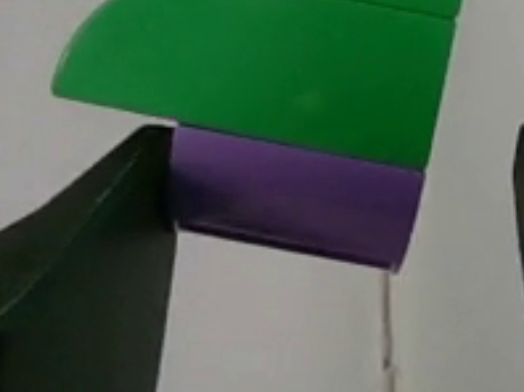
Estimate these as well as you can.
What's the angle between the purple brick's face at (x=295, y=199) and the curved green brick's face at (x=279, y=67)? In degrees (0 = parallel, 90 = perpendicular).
20 deg
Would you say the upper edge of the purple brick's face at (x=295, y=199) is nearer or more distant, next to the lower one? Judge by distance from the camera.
nearer
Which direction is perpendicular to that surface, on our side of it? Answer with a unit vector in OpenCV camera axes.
[-0.19, 0.58, -0.79]
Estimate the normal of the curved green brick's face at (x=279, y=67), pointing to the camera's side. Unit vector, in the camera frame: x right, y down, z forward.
[-0.14, 0.28, -0.95]
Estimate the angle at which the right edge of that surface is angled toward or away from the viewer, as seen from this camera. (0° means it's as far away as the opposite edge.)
7 deg toward the viewer
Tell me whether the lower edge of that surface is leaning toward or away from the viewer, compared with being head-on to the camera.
away from the viewer
